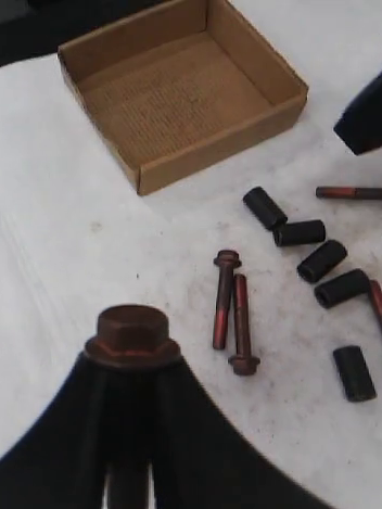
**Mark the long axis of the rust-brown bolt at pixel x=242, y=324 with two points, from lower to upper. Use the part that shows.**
x=245, y=376 and x=239, y=273

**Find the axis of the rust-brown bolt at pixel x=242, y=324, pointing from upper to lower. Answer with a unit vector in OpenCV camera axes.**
[-0.01, 0.86, -0.51]

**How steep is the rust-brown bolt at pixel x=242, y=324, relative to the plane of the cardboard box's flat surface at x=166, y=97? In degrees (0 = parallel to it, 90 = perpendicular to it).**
2 deg

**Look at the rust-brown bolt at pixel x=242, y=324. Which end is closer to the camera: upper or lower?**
lower

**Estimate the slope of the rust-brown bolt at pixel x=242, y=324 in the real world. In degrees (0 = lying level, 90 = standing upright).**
3 deg

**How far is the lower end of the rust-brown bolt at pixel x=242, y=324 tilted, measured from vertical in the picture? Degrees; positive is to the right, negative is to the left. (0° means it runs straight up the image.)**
3

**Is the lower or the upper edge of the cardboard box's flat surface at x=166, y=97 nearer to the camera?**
lower

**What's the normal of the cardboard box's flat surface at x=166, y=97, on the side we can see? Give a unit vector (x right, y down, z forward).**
[0.05, -0.48, -0.88]

